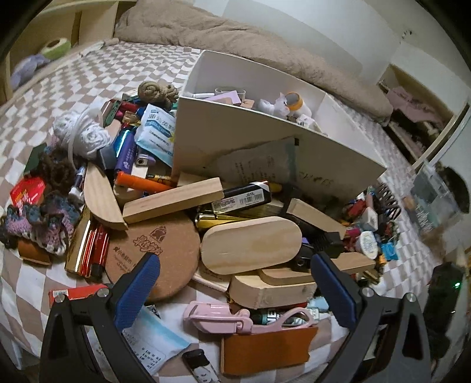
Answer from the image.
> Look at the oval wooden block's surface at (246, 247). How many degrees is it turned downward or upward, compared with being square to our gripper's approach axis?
upward by 12 deg
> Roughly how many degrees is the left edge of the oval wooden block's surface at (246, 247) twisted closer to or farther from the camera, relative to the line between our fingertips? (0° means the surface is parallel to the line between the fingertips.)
closer to the camera by 6 deg
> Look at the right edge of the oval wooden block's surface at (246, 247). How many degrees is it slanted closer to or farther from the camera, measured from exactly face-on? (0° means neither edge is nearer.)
farther from the camera by 11 deg
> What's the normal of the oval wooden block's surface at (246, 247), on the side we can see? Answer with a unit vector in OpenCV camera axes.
[0.12, 0.01, -0.99]
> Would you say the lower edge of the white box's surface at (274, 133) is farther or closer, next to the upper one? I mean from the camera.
farther
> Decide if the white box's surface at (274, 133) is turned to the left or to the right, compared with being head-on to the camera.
to the right
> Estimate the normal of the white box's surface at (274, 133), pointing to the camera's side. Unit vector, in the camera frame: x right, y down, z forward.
[0.08, 0.80, -0.59]
